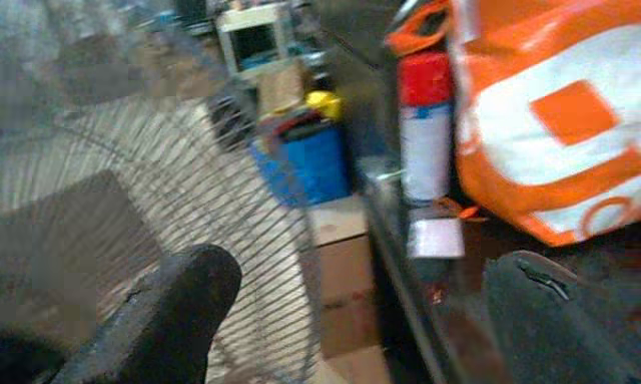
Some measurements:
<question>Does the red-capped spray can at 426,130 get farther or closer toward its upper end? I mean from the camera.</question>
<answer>Closer</answer>
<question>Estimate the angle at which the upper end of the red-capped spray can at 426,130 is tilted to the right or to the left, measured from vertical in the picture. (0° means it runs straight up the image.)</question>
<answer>1 degree right</answer>
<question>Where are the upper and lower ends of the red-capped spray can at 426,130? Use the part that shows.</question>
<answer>428,52 and 425,202</answer>
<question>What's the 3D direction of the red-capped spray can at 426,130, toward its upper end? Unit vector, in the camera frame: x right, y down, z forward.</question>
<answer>(-0.12, -0.88, -0.46)</answer>
